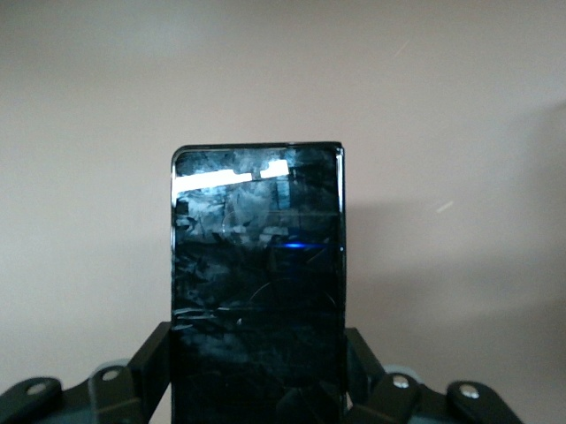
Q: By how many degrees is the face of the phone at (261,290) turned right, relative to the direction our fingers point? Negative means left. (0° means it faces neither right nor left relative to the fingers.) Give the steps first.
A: Normal (right, down, forward): [-0.05, -0.05, -1.00]
Fingers: [0.00, -0.11, 0.99]
Result: -3
